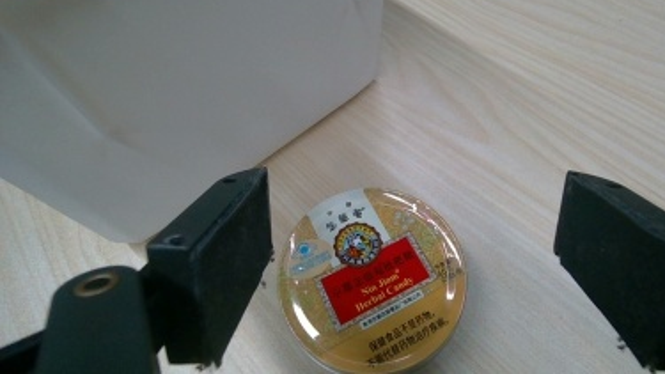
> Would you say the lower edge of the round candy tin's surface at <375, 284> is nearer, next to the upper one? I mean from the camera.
Yes.
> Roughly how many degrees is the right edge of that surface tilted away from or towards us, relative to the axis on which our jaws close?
1° towards us.
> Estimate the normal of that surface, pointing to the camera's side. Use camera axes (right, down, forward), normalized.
(-0.10, -0.49, -0.86)
